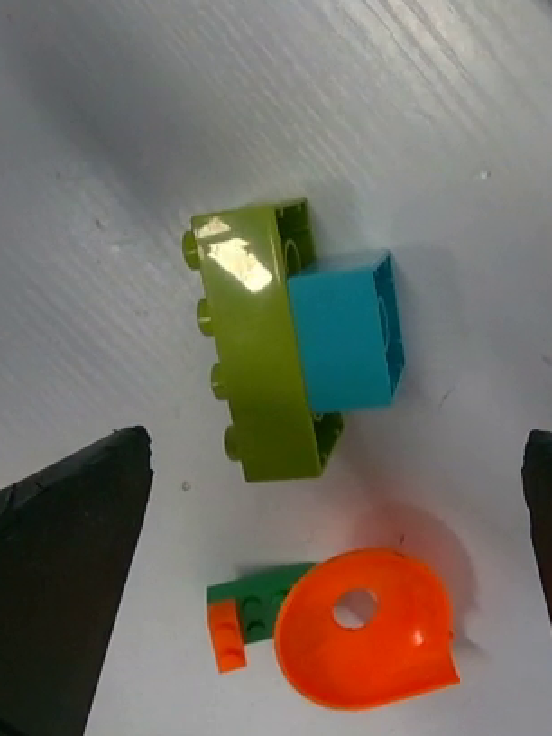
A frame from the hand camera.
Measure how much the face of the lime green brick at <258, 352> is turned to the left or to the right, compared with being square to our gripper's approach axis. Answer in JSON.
{"direction": "left", "degrees": 13}
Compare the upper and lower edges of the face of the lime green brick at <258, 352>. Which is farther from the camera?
lower
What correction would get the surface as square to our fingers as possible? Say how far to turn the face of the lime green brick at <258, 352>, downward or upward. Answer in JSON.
{"turn": "down", "degrees": 33}
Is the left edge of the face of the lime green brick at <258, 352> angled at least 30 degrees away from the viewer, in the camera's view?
no
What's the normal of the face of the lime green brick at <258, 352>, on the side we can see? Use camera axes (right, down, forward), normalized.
x=-0.30, y=0.30, z=-0.91
